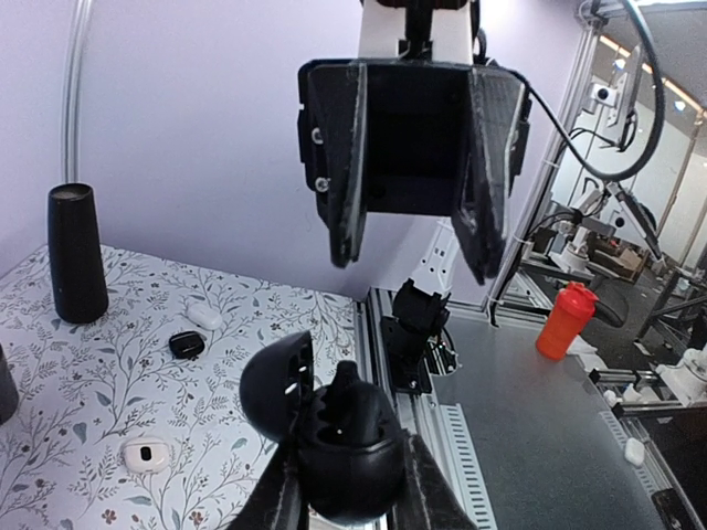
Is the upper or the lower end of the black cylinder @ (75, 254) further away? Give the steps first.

Ends: upper (70, 184); lower (85, 323)
Axis, lower to upper (right, down, forward): x=0.21, y=-0.88, z=-0.42
Result: the lower end

